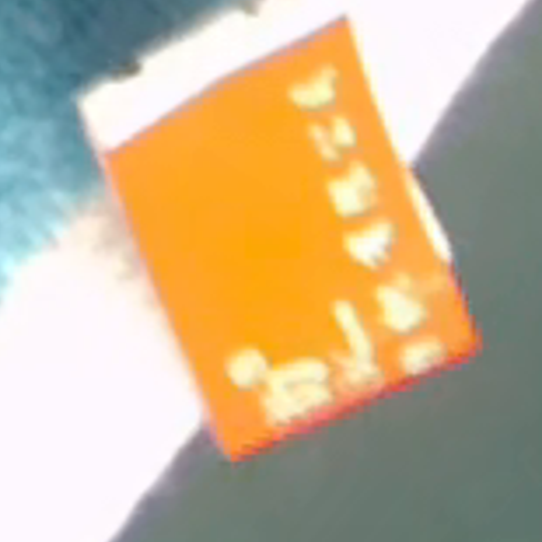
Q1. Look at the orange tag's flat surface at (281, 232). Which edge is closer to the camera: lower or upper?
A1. upper

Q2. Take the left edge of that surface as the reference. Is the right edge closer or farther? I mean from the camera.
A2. farther

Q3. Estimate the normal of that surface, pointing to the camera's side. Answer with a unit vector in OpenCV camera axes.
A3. [0.38, 0.45, -0.81]

